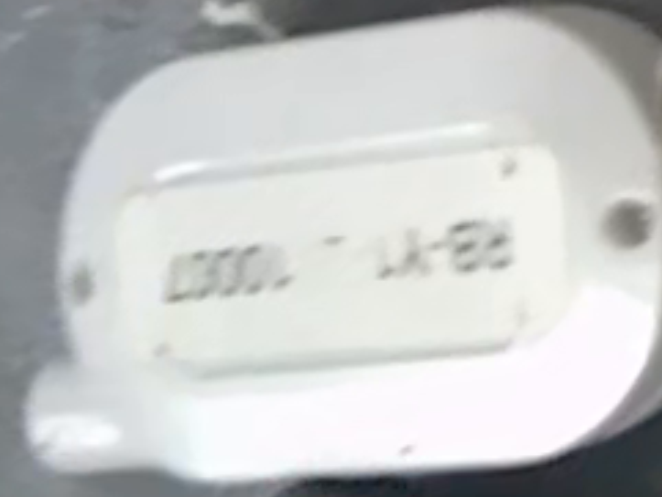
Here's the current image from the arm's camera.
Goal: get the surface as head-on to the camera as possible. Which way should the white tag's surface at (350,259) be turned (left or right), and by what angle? turn it right by 45 degrees
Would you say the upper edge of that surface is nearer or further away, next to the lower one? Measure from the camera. nearer
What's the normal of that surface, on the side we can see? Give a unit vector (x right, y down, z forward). (-0.71, 0.13, -0.70)
